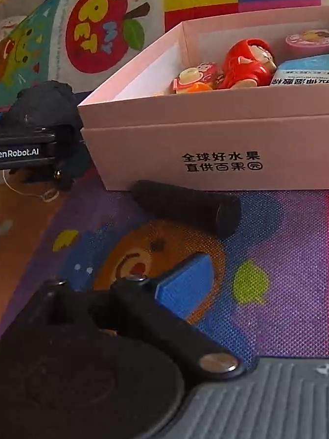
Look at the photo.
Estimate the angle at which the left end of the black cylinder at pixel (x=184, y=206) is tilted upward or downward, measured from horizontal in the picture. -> Upward by 15 degrees.
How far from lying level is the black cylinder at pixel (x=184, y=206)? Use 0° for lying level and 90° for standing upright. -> 4 degrees.
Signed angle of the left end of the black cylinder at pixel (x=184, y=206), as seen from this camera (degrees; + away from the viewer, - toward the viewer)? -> 45
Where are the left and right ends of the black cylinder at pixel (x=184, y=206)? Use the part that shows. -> (x=130, y=190) and (x=239, y=220)
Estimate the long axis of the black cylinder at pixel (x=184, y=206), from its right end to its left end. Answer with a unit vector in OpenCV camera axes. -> x=-0.66, y=-0.20, z=0.72
